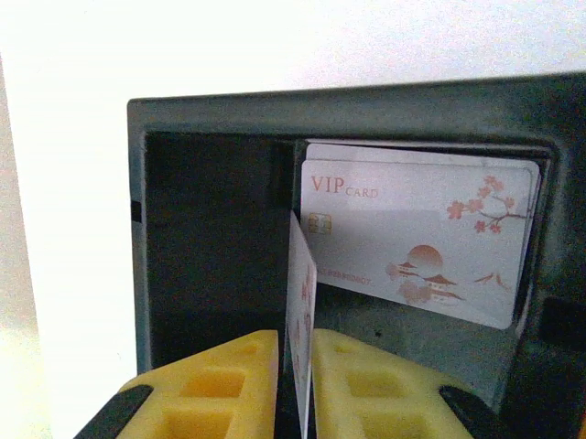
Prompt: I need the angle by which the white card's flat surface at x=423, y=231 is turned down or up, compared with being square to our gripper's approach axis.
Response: 14° up

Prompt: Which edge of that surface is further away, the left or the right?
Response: Left

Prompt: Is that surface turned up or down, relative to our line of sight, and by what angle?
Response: 12° down

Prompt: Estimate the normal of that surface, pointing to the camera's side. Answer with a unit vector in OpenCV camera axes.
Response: x=-0.59, y=0.17, z=-0.79

